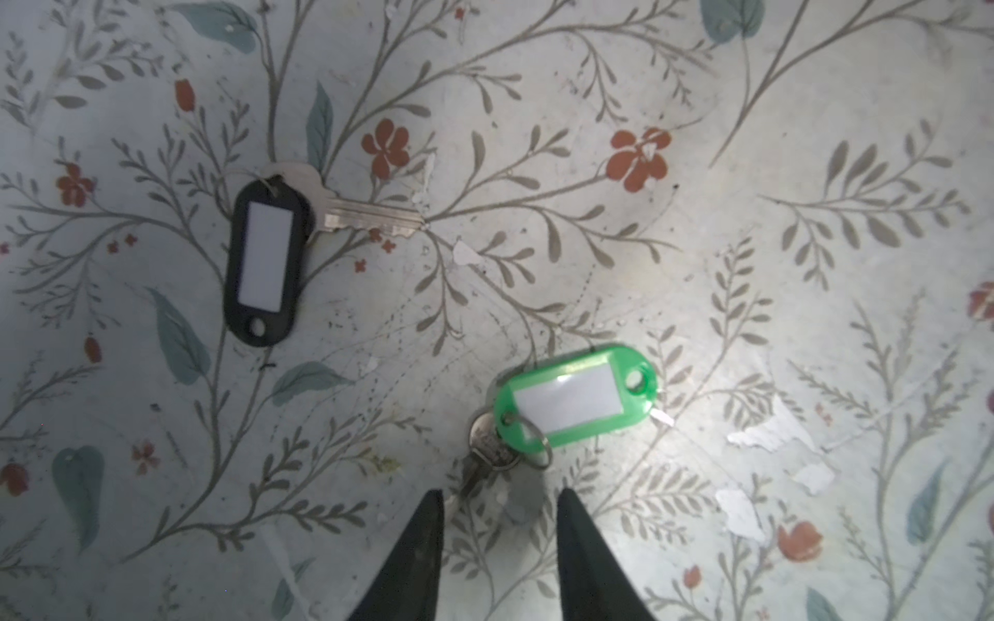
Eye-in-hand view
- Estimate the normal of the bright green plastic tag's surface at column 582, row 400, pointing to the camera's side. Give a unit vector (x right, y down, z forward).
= x=-0.06, y=0.05, z=-1.00
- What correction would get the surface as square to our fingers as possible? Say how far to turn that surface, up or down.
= turn it 24° down
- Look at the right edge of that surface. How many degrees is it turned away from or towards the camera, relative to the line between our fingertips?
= 4° towards the camera
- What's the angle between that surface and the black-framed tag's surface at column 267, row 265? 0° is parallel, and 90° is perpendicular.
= 4°
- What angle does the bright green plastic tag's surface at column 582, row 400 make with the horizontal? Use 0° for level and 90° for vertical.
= 1°
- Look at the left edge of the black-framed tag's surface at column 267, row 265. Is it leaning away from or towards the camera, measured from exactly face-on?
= away from the camera
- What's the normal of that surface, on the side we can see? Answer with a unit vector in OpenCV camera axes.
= x=-0.07, y=0.11, z=-0.99
